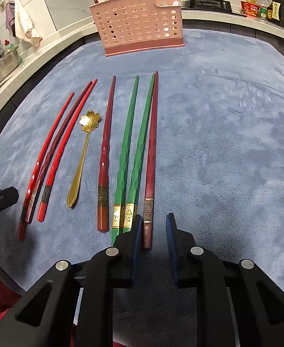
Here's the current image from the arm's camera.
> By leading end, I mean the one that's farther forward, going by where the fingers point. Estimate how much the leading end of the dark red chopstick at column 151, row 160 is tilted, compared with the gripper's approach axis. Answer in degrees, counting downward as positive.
-49
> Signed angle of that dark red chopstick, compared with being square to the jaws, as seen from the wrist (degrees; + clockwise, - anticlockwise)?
3
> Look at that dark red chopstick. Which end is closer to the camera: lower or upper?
lower
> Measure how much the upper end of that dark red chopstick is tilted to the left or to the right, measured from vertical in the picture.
right by 3 deg
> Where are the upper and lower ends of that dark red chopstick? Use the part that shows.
column 156, row 71 and column 147, row 250
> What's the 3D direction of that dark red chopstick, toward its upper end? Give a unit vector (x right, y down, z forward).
x=0.07, y=-0.88, z=0.46
